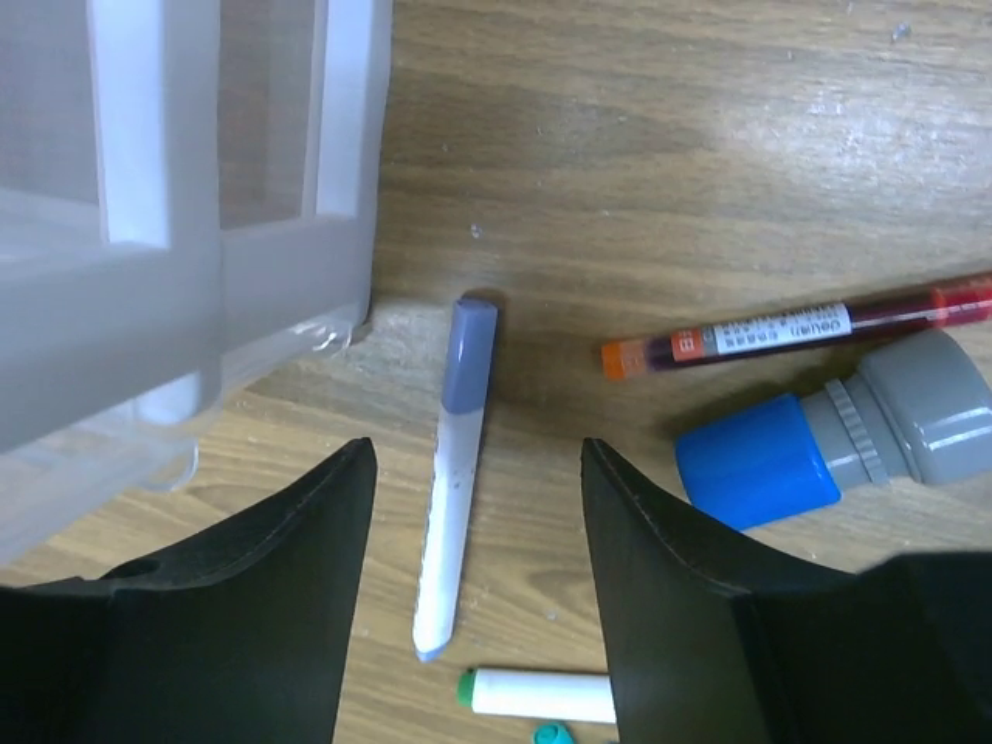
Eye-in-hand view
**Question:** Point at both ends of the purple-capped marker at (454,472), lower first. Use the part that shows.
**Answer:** (430,661) and (476,298)

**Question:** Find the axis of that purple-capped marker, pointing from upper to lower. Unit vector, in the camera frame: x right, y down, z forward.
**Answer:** x=-0.14, y=0.93, z=0.34

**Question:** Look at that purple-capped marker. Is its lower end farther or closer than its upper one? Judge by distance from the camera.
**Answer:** Farther

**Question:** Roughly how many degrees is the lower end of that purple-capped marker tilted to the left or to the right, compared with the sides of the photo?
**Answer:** Left by 7°

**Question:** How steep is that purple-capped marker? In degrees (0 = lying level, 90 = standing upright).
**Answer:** 0°

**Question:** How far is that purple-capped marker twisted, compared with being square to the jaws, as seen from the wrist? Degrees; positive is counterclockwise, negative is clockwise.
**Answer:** -10

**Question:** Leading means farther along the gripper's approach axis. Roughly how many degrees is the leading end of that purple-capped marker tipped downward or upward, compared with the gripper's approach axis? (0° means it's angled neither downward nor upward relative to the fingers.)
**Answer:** Up by 61°

